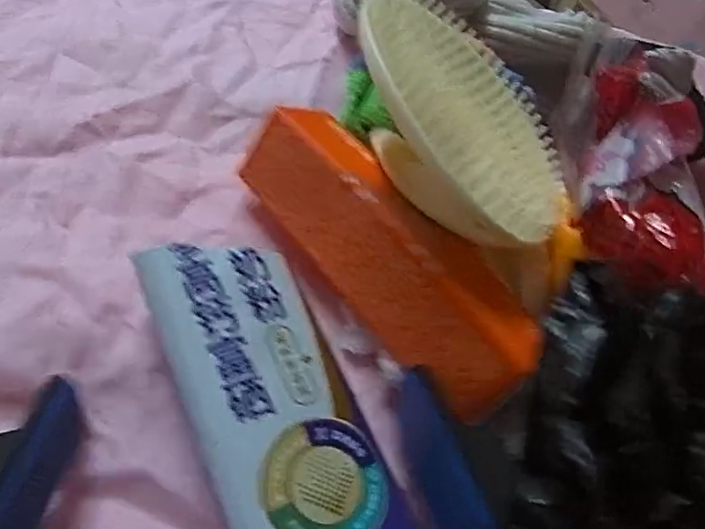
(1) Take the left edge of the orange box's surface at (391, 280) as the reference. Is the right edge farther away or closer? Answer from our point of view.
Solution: closer
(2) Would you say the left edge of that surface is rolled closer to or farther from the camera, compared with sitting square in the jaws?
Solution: farther from the camera
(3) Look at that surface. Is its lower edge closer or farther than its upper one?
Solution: farther
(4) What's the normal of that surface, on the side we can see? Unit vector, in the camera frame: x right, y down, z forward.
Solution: (-0.58, 0.18, -0.80)
